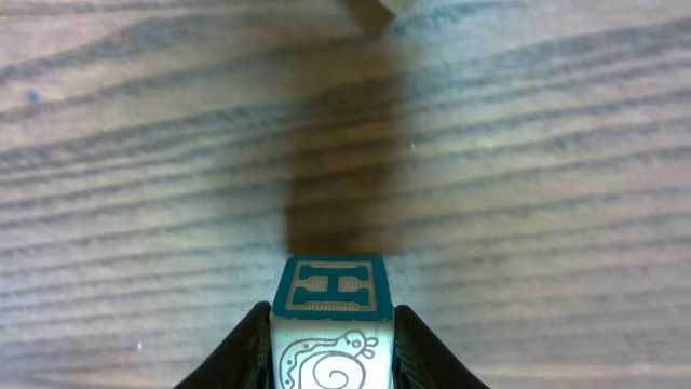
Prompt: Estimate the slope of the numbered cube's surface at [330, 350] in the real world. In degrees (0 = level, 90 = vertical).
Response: 11°

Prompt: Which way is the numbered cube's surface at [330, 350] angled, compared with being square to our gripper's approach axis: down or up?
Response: up

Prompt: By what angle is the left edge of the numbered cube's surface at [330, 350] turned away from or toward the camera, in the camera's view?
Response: away from the camera by 3°

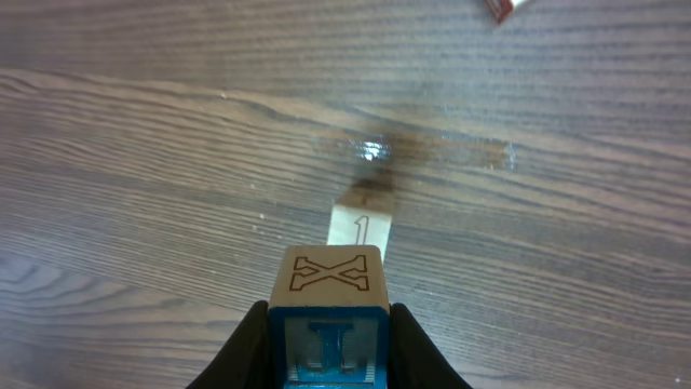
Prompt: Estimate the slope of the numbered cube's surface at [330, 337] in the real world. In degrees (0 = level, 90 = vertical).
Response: 10°

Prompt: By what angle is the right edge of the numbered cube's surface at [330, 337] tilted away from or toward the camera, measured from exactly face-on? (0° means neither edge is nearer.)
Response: toward the camera by 6°

